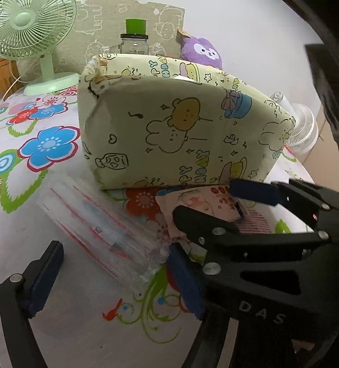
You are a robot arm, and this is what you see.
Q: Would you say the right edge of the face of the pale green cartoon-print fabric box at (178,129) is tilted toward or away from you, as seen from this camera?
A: away
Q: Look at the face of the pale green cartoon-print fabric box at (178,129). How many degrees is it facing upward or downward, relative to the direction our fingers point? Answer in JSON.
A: {"direction": "down", "degrees": 40}
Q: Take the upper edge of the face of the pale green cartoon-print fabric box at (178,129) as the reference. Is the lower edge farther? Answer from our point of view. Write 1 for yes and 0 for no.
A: 1
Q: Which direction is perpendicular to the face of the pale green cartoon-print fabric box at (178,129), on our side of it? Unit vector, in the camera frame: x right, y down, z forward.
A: (0.25, 0.77, -0.58)
